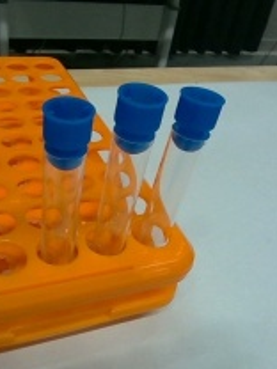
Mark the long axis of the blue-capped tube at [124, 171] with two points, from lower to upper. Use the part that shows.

[105, 254] and [144, 84]

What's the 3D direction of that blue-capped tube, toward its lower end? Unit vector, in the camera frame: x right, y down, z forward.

(-0.20, 0.71, 0.67)

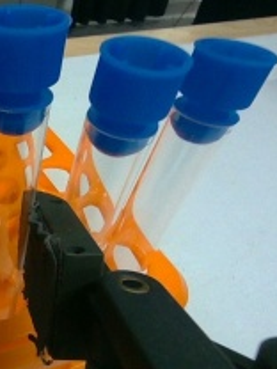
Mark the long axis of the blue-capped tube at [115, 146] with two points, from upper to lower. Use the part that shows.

[152, 38] and [82, 241]

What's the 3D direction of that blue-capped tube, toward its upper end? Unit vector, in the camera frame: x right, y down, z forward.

(0.27, -0.64, -0.72)

